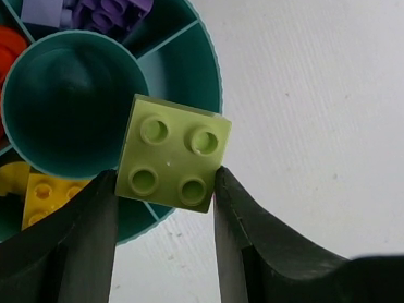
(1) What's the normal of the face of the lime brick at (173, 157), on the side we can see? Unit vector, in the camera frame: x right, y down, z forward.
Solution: (0.15, 0.19, -0.97)
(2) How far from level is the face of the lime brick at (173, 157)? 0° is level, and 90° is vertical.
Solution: 12°.
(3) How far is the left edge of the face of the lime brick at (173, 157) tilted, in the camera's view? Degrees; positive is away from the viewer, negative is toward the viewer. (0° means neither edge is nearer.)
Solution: -5
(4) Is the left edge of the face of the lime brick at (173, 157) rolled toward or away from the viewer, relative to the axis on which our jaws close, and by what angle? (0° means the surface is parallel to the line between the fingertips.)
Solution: 6° toward.
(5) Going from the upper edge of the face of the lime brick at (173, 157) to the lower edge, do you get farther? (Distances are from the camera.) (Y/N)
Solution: Y
